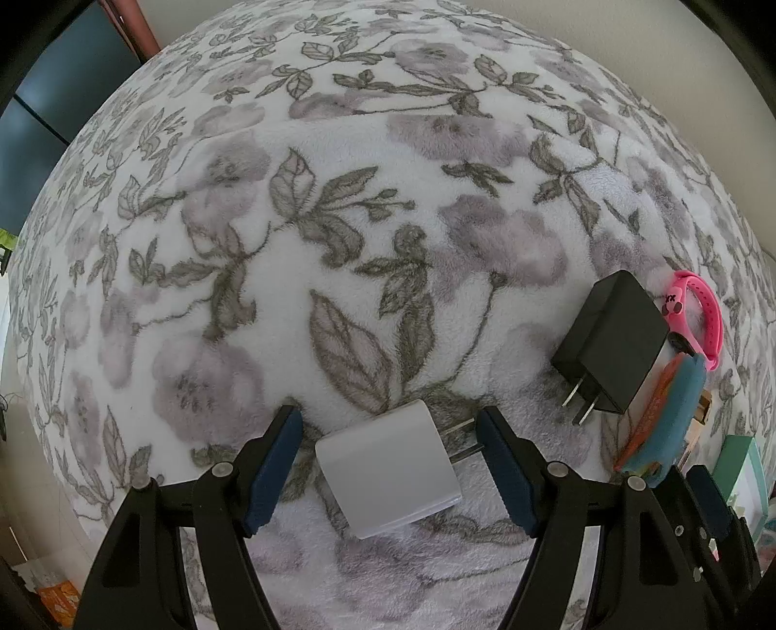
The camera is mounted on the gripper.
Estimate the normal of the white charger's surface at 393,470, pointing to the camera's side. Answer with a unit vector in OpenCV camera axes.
x=0.09, y=-0.39, z=-0.92
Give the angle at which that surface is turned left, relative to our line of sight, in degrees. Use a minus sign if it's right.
-6
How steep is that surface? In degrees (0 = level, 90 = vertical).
13 degrees
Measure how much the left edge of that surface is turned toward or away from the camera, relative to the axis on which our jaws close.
Toward the camera by 4 degrees
